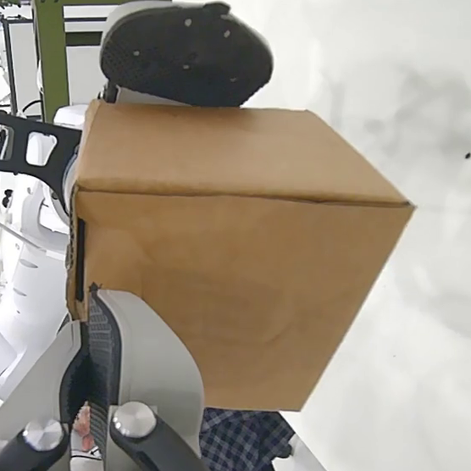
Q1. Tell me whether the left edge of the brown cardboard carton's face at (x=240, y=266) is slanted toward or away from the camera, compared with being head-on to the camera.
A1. Toward the camera.

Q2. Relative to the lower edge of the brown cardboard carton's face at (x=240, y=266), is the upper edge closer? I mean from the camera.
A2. Yes.

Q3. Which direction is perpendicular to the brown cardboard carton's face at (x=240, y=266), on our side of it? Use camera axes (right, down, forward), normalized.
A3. [0.19, 0.41, -0.89]

